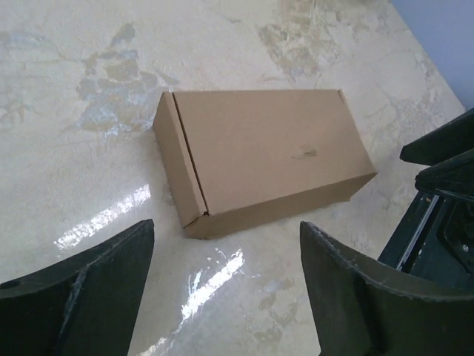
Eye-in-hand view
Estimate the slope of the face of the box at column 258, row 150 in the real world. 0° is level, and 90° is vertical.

2 degrees

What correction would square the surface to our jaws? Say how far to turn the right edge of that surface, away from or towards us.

turn it 24 degrees towards us

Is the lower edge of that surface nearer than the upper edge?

yes

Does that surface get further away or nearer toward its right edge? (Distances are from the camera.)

further away

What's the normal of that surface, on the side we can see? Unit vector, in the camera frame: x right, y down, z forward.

(0.41, -0.34, -0.85)

